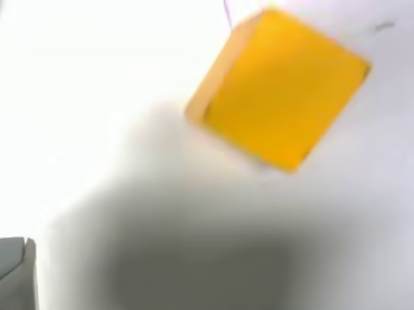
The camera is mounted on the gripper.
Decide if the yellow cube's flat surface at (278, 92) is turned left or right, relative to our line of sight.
right
